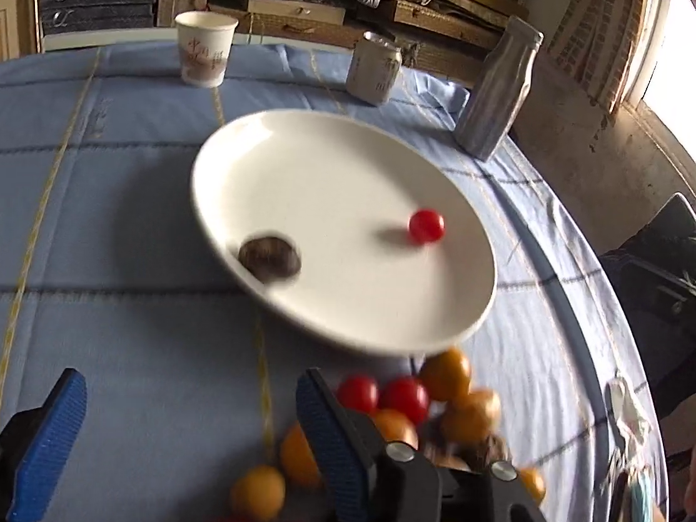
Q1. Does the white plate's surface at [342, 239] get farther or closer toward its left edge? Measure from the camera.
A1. closer

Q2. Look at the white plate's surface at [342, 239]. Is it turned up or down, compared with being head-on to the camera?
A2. up

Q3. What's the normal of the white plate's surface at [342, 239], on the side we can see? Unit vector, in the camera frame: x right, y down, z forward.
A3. [0.39, -0.62, -0.68]

